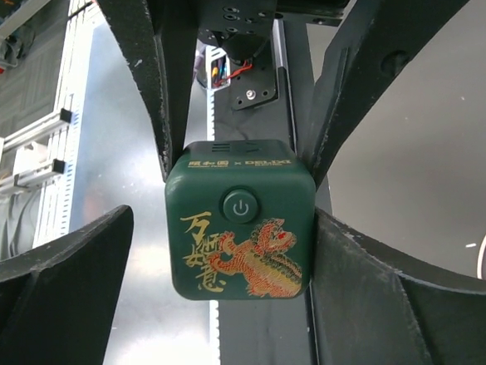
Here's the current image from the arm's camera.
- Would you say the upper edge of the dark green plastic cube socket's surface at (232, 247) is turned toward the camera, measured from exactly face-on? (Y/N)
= Y
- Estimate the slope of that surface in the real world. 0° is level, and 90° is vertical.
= 46°
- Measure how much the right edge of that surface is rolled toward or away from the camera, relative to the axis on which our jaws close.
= 1° toward the camera
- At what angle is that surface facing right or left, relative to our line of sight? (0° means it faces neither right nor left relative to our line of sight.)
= 1° right
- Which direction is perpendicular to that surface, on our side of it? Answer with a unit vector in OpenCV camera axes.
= x=0.05, y=0.31, z=-0.95
